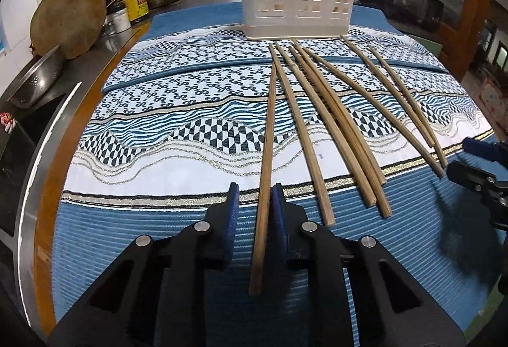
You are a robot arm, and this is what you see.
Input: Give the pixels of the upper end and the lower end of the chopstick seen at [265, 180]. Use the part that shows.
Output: [274, 63] and [253, 295]
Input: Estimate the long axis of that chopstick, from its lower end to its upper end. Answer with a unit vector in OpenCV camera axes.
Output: [0.11, -0.88, 0.47]
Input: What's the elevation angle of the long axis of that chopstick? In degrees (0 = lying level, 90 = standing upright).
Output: 1°
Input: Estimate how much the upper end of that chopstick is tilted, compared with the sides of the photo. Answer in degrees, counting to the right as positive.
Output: 5
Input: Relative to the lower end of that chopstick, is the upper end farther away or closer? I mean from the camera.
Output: Farther away
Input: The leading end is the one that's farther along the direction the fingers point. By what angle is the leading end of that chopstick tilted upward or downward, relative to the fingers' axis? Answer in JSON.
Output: {"direction": "up", "degrees": 37}
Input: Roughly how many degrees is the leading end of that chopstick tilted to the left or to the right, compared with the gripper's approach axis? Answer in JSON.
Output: {"direction": "right", "degrees": 7}
